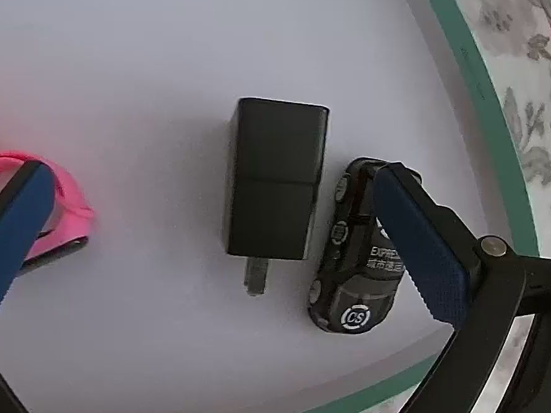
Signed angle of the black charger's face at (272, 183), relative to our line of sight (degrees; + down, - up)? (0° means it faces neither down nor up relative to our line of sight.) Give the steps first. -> Normal (right, down, forward): (0.20, 0.08, -0.98)
Result: 1
